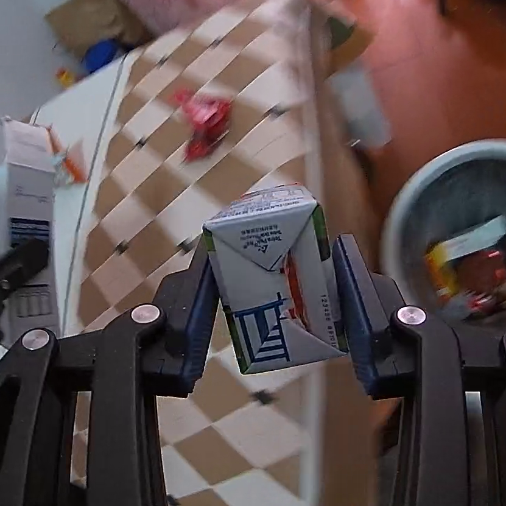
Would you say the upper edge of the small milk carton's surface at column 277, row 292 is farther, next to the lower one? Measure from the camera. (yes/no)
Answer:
No
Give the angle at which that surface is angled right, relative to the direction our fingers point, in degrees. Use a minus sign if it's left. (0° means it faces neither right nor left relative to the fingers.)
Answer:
2
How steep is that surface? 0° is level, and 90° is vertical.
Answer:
35 degrees
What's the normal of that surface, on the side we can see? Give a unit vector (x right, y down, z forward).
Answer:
(-0.03, 0.18, -0.98)
